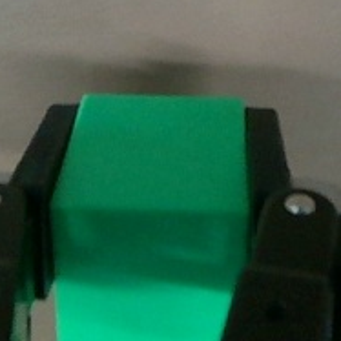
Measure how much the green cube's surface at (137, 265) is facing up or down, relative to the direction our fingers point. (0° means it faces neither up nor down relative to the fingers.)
Down by 8 degrees

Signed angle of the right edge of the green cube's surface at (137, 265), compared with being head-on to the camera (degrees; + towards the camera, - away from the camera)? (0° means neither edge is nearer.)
5

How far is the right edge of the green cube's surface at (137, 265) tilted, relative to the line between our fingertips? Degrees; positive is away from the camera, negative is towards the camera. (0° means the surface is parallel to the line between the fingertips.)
1

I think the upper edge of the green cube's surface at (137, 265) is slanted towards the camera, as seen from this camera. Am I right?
Yep

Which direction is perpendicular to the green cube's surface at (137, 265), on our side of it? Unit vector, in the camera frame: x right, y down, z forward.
(-0.03, 0.55, -0.83)

